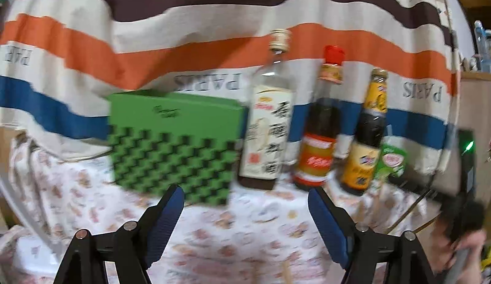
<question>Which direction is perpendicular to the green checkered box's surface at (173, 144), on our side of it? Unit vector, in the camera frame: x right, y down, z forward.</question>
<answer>(0.08, 0.29, -0.95)</answer>
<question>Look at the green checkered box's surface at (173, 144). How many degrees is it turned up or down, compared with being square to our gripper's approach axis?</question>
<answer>0 degrees.</answer>
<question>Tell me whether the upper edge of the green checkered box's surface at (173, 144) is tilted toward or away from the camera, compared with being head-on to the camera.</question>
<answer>Toward.</answer>
